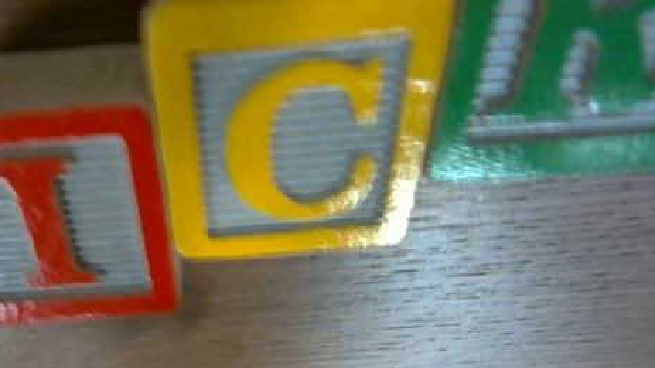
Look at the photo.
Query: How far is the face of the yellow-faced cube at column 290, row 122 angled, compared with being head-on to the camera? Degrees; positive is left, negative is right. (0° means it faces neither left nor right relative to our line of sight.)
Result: -10
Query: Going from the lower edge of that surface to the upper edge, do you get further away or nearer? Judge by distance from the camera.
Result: nearer
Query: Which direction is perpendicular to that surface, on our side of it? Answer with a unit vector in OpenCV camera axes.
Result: [0.22, 0.45, -0.86]
